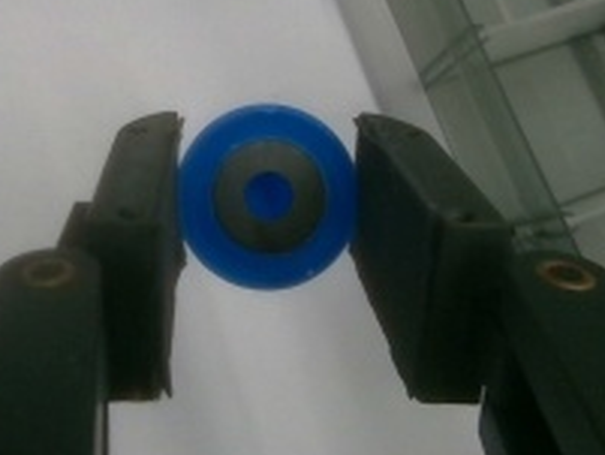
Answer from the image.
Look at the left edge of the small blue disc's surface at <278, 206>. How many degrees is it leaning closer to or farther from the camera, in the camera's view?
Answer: 1° closer.
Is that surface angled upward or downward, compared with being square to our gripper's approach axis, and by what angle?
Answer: 17° up.
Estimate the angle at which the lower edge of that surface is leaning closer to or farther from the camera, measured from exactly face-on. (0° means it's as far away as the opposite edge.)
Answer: 8° farther.
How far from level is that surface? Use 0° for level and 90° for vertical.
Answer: 17°.
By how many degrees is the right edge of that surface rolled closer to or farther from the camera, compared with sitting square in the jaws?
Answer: 5° closer.
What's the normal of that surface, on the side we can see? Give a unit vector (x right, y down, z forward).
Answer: [0.06, 0.17, -0.98]
